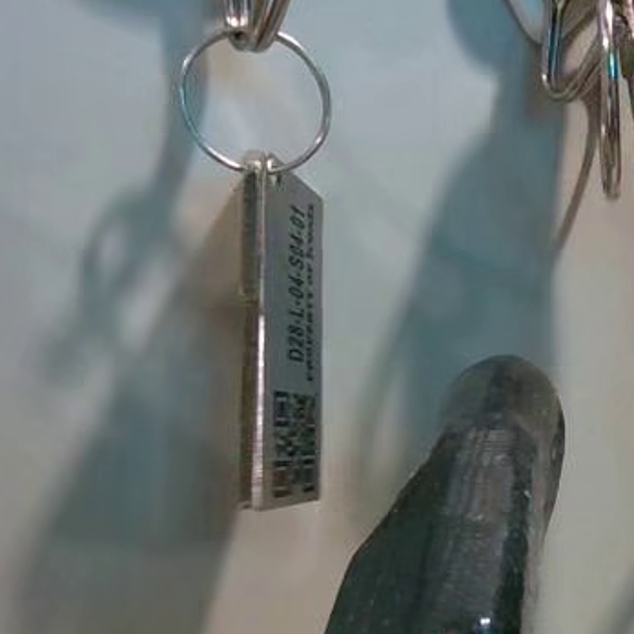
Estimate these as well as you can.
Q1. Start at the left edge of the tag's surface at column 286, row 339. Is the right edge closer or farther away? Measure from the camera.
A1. farther away

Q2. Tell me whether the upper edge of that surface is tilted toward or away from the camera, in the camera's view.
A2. away

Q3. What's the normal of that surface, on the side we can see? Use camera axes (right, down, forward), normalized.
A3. x=0.88, y=-0.09, z=-0.47

